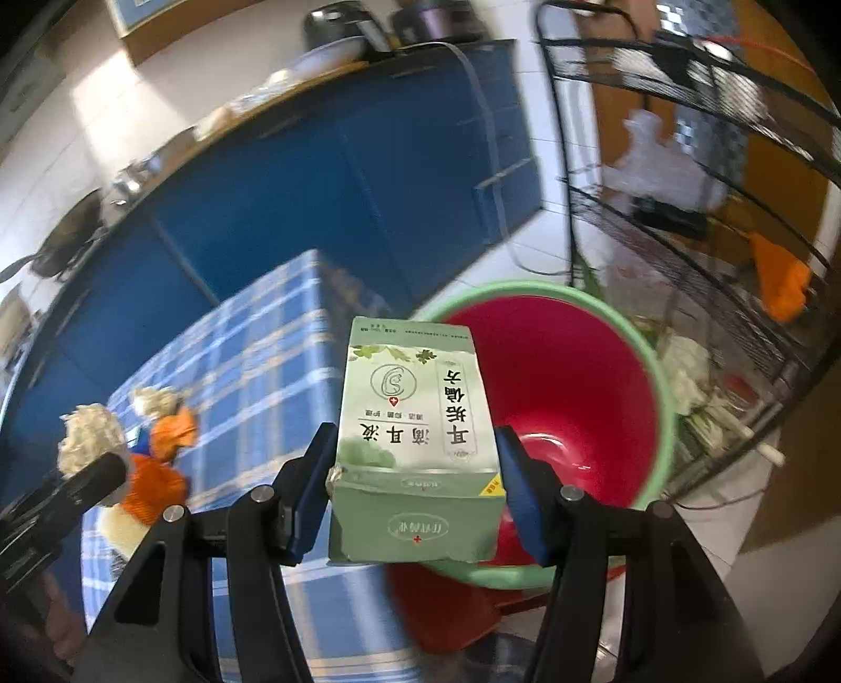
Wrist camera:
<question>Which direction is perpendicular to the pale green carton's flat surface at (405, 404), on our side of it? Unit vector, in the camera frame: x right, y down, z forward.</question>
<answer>[0.14, -0.72, -0.68]</answer>
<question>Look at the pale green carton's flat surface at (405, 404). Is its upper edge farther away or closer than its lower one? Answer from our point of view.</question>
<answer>farther away</answer>
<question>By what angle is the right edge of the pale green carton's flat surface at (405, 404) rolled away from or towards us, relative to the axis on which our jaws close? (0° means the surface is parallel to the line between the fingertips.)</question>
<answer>away by 7 deg</answer>
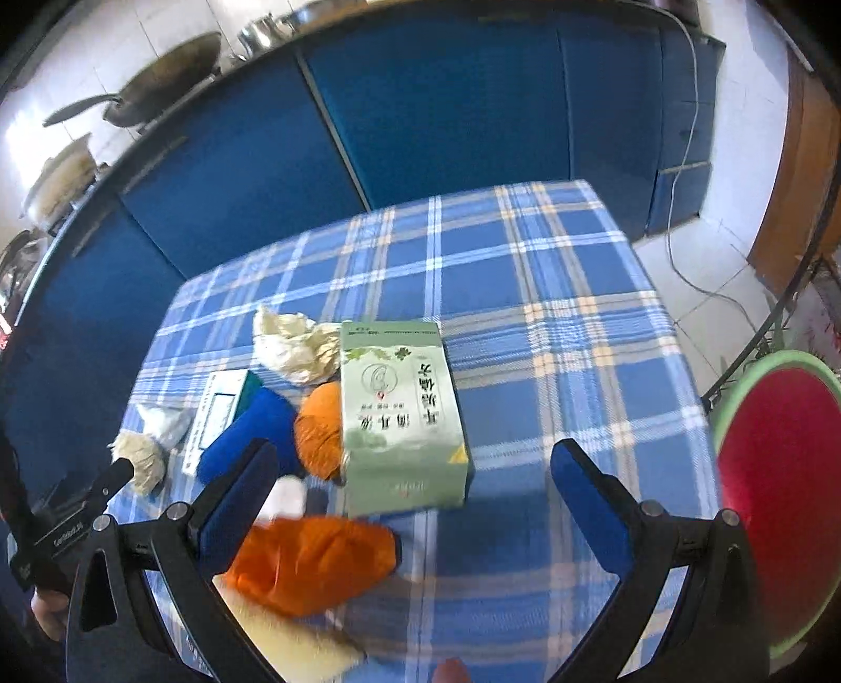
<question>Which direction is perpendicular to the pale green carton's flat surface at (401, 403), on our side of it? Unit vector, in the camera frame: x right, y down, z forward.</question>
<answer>[0.22, -0.62, -0.75]</answer>
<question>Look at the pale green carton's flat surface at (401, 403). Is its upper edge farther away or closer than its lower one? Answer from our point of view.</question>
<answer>farther away</answer>
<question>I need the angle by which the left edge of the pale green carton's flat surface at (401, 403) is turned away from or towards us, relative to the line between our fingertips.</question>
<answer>towards by 12 deg</answer>
